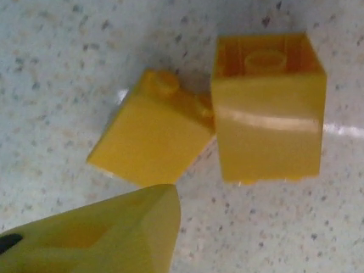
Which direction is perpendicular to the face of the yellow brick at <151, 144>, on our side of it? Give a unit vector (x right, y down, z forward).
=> x=-0.12, y=0.60, z=-0.79
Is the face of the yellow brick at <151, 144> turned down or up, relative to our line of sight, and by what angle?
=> Down by 39°
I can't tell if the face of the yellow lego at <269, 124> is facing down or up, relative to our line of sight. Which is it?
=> Down
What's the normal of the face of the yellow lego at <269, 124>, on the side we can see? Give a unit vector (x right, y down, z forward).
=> x=-0.14, y=0.60, z=-0.79
